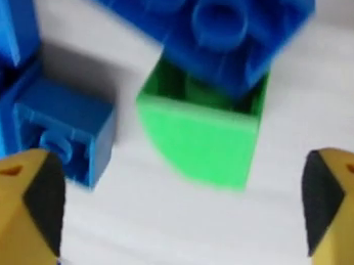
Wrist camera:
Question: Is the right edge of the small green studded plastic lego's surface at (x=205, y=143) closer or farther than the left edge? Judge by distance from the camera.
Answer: Closer.

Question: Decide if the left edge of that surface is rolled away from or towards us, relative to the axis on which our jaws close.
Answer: Away from us.

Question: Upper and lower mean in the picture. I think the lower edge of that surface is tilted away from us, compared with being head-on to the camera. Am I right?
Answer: Yes.

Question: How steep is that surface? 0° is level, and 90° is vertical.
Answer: 1 deg.

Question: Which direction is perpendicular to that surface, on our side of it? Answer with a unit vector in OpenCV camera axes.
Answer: (-0.29, 0.67, -0.69)

